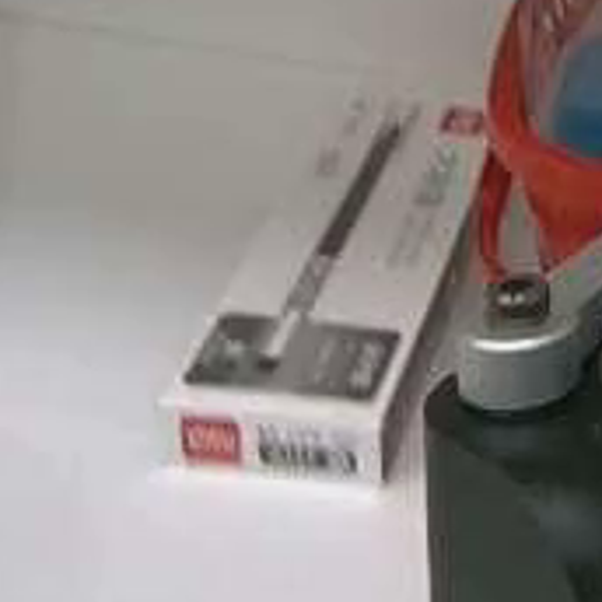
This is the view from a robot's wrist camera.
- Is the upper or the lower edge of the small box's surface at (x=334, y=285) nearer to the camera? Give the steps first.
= Normal (right, down, forward): x=-0.07, y=-0.75, z=-0.66
Result: Lower.
